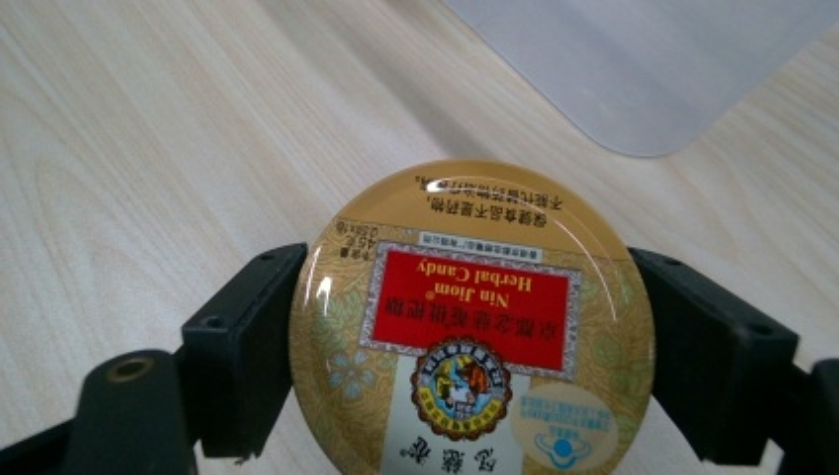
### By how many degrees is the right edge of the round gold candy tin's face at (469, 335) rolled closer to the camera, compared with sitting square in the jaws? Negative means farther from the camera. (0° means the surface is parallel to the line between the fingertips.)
2

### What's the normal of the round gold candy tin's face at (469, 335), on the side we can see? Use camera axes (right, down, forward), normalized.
(-0.03, -0.21, -0.98)

